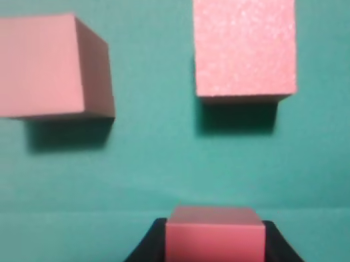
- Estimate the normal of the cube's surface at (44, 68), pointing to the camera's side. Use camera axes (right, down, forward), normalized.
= (-0.17, 0.06, -0.98)
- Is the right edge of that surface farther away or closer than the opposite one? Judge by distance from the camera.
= Closer.
